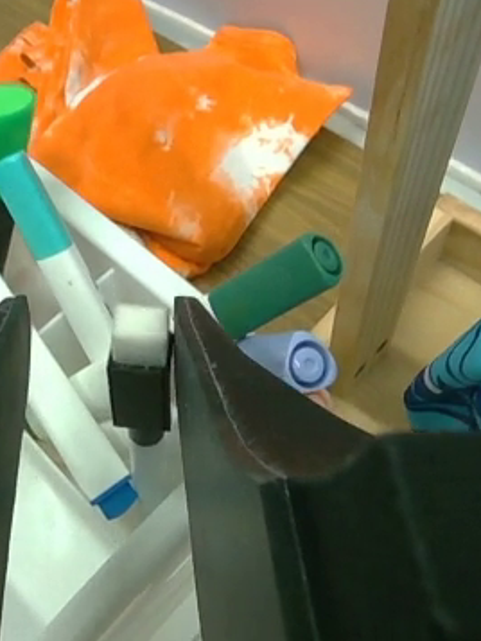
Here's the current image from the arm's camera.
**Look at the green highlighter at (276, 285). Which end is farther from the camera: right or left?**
the left end

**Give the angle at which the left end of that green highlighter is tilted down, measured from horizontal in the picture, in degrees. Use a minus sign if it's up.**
29

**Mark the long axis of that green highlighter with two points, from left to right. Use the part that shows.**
(216, 318) and (337, 251)

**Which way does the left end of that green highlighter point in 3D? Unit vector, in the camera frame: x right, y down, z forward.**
[-0.73, 0.40, 0.55]

